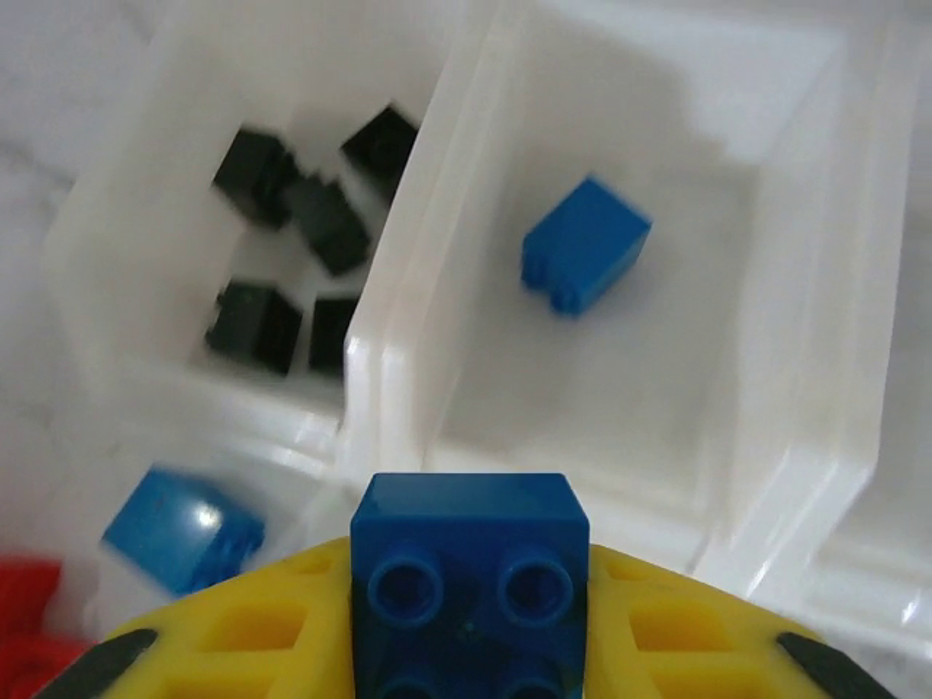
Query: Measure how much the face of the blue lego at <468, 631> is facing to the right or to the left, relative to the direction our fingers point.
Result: right by 1°
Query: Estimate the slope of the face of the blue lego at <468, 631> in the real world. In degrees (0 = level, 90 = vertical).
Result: 20°
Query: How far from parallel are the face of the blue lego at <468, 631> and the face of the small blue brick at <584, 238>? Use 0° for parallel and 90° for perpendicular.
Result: 18°
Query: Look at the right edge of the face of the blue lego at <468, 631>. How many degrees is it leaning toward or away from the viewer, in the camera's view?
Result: 0°
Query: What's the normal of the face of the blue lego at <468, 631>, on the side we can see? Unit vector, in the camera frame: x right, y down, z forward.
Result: (0.00, 0.03, -1.00)
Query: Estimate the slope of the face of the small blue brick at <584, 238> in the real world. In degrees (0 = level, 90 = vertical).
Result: 4°
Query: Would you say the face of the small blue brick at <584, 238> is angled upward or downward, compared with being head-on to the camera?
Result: up
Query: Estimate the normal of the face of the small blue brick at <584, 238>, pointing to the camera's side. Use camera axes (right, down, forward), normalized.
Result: (-0.06, -0.27, -0.96)
